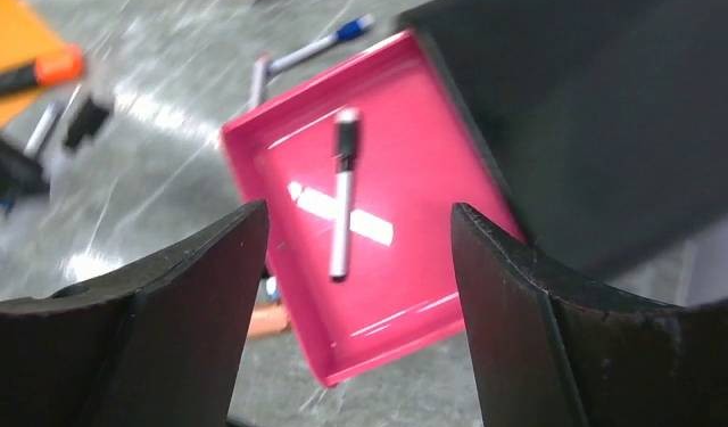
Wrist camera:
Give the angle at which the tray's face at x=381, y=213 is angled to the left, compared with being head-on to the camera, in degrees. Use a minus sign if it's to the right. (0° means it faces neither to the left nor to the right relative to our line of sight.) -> 7
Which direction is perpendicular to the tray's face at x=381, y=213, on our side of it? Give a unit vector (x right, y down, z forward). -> [-0.16, 0.01, -0.99]
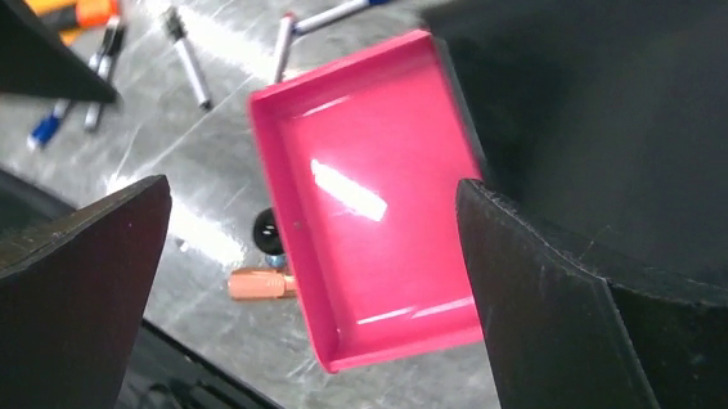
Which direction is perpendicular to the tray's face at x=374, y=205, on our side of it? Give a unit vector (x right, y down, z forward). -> [-0.24, 0.07, -0.97]
